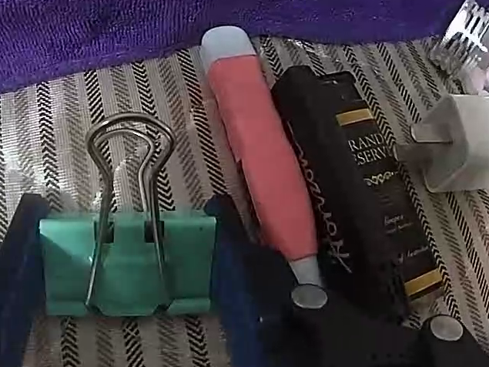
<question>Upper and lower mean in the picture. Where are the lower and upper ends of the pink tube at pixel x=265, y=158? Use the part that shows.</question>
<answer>x=309, y=290 and x=215, y=27</answer>
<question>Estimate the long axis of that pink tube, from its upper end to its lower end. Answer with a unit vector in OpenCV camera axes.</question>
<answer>[0.30, 0.89, -0.33]</answer>
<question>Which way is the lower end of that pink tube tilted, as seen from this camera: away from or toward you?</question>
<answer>toward</answer>
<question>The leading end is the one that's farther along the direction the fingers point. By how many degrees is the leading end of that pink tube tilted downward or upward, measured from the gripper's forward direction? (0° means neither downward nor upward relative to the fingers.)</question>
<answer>39 deg up</answer>
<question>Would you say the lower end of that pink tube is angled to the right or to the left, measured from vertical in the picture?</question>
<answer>right</answer>
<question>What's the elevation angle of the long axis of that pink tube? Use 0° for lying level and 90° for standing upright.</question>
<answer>1 deg</answer>
